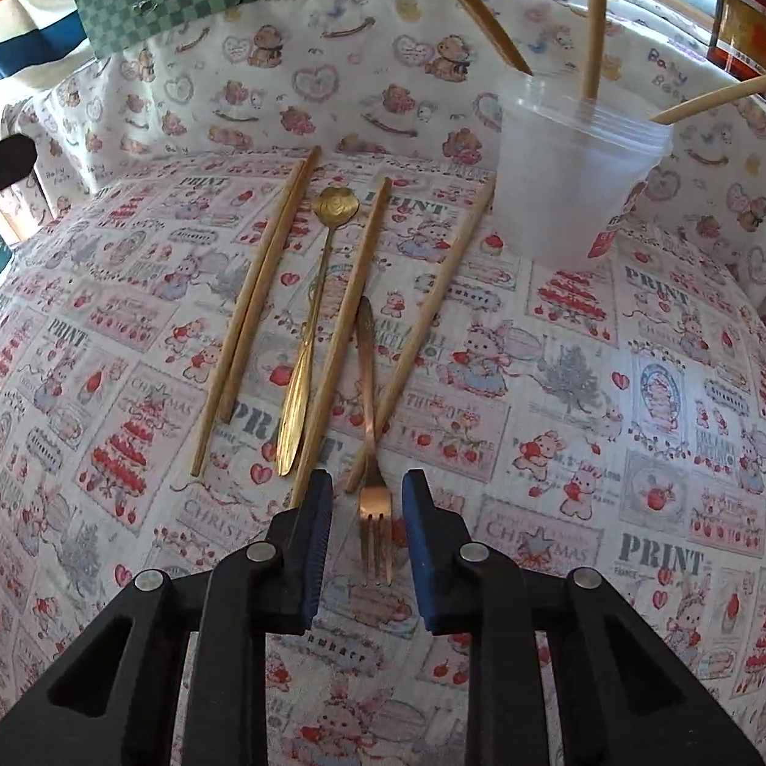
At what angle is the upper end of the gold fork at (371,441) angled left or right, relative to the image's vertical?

left by 3 deg

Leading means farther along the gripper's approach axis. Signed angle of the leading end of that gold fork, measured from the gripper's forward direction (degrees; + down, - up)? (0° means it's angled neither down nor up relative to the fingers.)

-46

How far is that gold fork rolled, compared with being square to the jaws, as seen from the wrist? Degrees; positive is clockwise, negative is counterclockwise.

-4

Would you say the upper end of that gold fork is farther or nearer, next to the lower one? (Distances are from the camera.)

farther

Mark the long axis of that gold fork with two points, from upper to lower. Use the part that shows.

(362,296) and (379,585)

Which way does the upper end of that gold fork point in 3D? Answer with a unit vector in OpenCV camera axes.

(-0.07, -0.87, 0.49)

